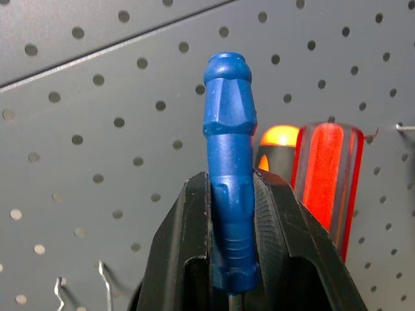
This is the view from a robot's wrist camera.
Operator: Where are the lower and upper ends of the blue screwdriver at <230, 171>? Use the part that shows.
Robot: <237, 297> and <223, 52>
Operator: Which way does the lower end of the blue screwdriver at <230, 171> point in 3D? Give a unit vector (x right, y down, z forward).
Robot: (0.04, 0.99, -0.14)
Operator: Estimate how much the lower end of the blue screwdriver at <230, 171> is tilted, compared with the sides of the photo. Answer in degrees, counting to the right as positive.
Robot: 3
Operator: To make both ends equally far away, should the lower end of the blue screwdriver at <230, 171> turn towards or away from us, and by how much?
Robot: turn it away from us by 5 degrees
